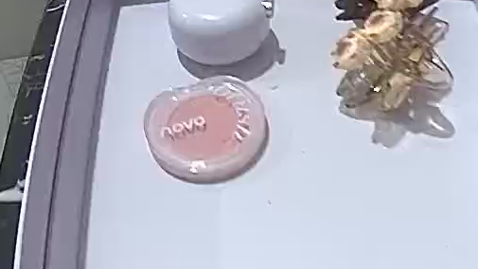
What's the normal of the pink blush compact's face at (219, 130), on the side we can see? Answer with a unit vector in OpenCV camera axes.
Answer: (-0.05, -0.56, -0.83)
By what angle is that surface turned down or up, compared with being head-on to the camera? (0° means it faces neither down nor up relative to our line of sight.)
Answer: Up by 34°
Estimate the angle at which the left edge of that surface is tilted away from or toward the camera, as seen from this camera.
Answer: Away from the camera by 6°
